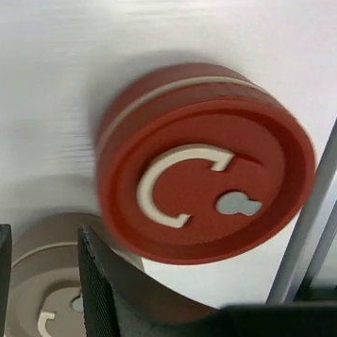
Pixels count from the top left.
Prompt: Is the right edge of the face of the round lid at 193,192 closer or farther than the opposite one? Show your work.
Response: Normal (right, down, forward): x=0.21, y=0.56, z=-0.80
Result: Farther.

